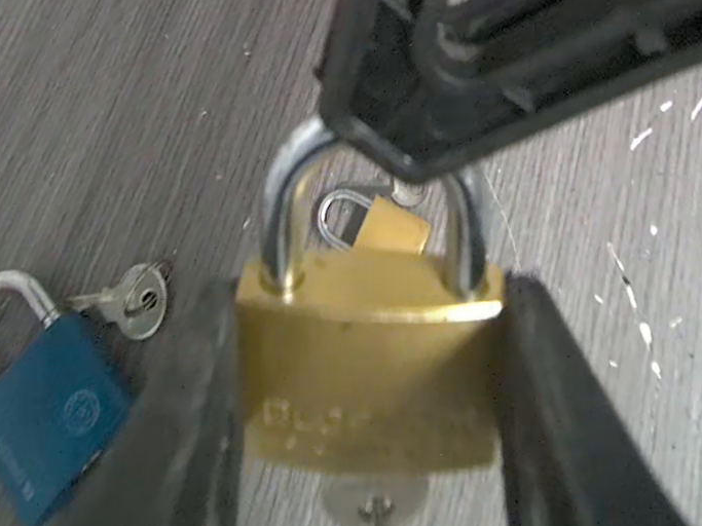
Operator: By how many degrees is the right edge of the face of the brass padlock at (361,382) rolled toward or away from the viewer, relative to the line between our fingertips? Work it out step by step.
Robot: Normal (right, down, forward): x=-0.11, y=0.66, z=-0.75
Line between the fingertips: x=1.00, y=0.00, z=-0.01
Result: 6° toward the viewer
